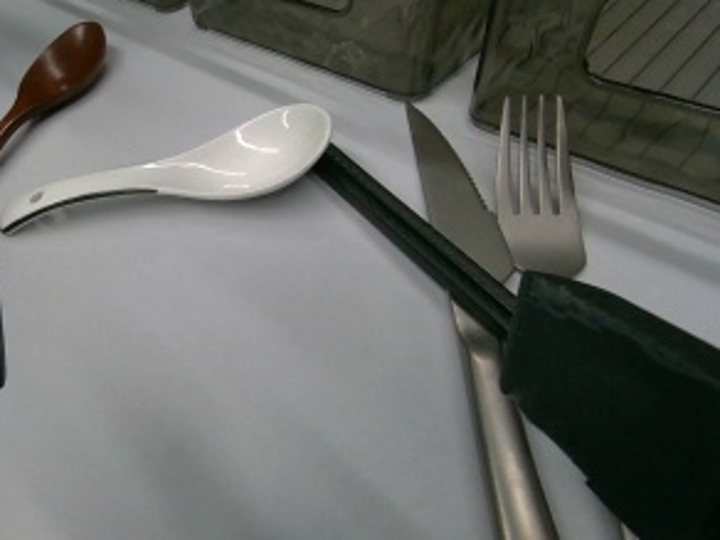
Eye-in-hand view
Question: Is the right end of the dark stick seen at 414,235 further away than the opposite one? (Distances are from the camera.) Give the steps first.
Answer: Ends: right 516,326; left 322,154
Axis, left to right (right, down, forward): [0.56, 0.63, -0.53]
Result: no

